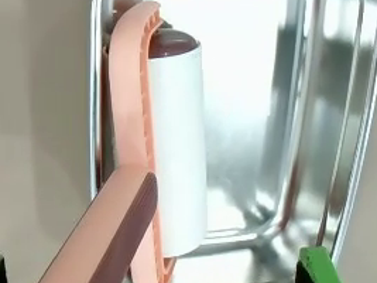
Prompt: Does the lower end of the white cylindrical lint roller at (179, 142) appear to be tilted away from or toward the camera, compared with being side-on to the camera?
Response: Away

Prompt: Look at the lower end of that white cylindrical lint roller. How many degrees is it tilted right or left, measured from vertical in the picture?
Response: 3° right

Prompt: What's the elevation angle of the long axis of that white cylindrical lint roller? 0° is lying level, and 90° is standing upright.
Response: 0°

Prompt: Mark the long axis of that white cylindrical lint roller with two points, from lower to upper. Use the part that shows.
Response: (185, 256) and (172, 28)

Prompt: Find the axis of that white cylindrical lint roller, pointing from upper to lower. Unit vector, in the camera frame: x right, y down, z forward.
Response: (0.05, 0.90, 0.43)

